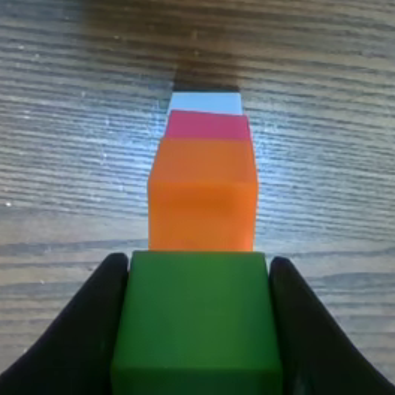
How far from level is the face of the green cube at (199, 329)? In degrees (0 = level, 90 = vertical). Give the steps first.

Normal (right, down, forward): (0.05, -0.80, -0.60)
Up: (-0.03, 0.49, -0.87)
Result: 82 degrees

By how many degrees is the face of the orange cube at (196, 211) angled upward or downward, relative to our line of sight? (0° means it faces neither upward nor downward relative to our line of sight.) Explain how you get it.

Normal (right, down, forward): (-0.04, 0.43, -0.90)
Result: 27 degrees down

